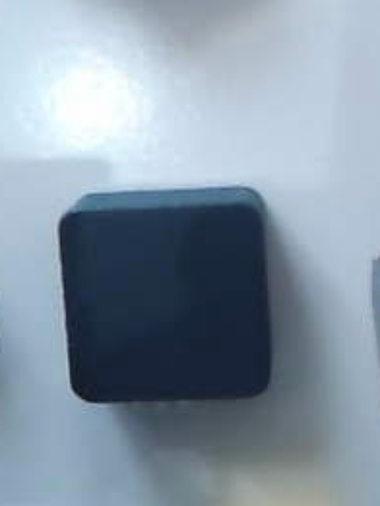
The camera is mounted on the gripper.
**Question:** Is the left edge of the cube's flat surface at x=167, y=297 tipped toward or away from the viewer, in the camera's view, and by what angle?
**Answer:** away from the viewer by 9°

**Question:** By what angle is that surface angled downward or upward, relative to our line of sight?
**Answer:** downward by 19°

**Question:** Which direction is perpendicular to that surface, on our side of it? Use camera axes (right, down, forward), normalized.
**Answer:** [-0.12, 0.27, -0.96]

